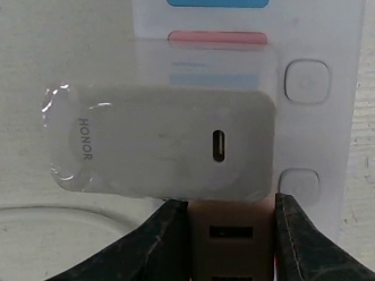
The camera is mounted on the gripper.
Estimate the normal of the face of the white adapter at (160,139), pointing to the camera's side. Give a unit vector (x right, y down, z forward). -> (-0.18, 0.36, -0.92)
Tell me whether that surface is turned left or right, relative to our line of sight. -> Left
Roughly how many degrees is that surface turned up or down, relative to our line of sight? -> Down by 22°
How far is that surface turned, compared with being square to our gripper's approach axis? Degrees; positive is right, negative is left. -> -3
